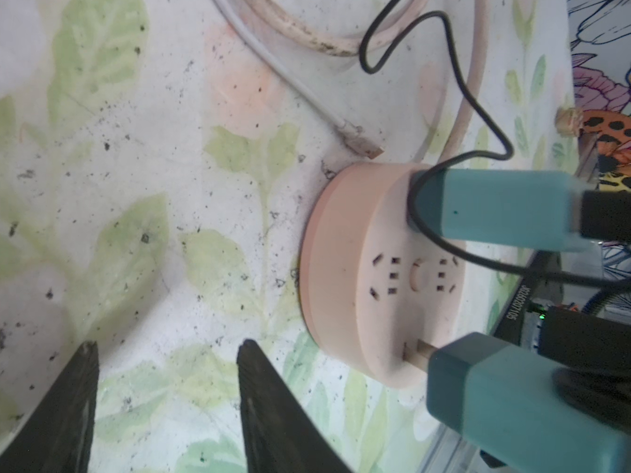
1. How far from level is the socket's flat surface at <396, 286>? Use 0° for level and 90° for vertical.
2 degrees
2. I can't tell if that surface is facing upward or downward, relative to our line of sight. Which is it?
Down
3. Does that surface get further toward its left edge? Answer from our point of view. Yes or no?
No
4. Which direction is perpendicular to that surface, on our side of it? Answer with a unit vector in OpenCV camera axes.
[0.77, 0.16, -0.62]
